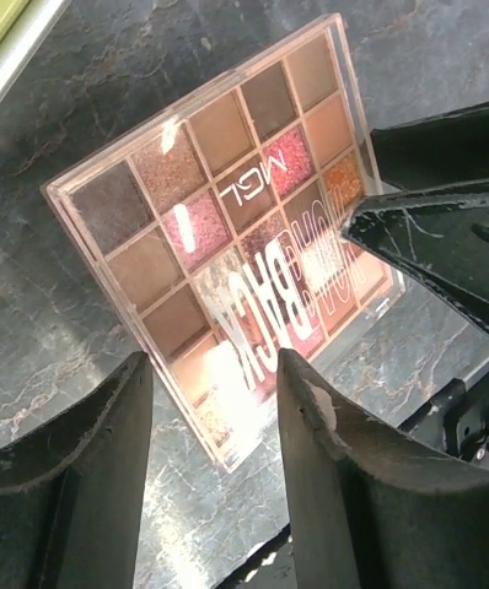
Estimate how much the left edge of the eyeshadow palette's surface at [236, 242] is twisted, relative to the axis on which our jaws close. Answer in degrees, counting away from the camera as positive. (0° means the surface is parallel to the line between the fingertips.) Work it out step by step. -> Normal (right, down, forward): [0.62, 0.20, -0.76]
Line between the fingertips: [1.00, -0.01, 0.05]
Result: -36
